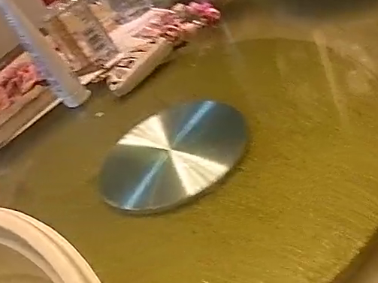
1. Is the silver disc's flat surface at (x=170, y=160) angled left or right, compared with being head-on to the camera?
left
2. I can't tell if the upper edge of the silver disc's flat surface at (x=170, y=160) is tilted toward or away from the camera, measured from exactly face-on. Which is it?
away from the camera
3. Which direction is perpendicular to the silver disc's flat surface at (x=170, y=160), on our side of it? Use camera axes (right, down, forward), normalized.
x=-0.40, y=-0.73, z=-0.56
